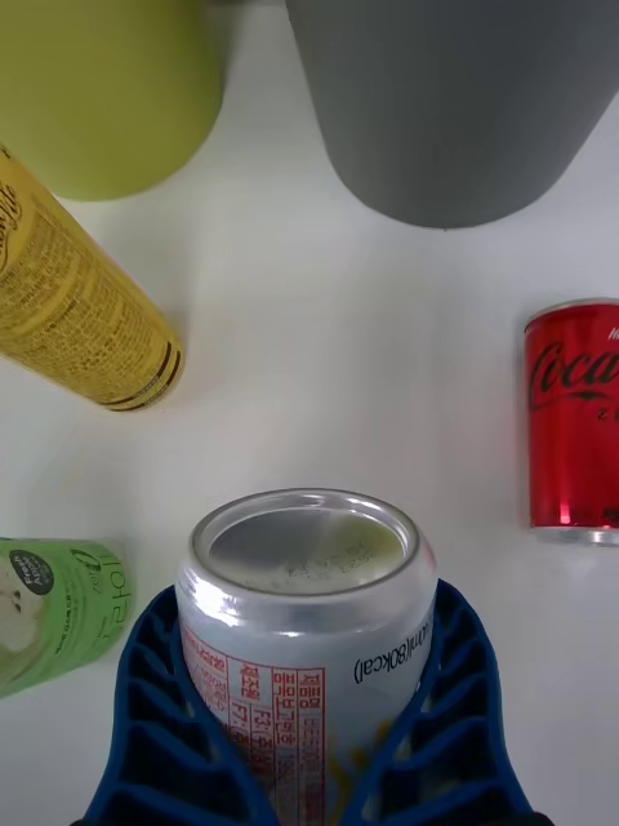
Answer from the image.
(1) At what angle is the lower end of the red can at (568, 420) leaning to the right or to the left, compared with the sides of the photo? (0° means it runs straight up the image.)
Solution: Left by 1 degree
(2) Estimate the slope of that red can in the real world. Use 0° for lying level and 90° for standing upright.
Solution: 2 degrees
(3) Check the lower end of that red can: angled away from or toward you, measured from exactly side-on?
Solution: Toward
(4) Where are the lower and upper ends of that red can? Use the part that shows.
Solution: (566, 540) and (570, 301)
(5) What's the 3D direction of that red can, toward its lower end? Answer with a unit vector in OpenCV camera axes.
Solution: [-0.13, 0.97, -0.23]
